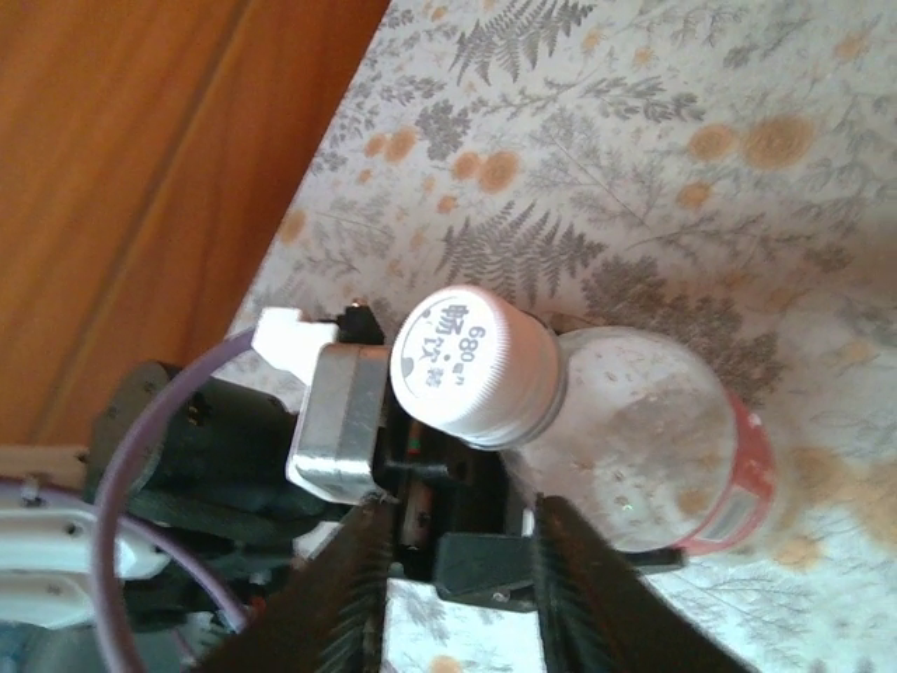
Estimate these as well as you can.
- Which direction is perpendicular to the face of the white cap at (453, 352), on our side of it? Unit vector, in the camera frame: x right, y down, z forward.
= [-0.51, -0.27, -0.82]
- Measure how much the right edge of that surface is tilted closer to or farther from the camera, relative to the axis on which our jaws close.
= 30 deg closer
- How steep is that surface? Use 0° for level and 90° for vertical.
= 7 deg
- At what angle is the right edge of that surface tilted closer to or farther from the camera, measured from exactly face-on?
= 31 deg closer
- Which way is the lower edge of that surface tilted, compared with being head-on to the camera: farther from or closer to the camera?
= closer
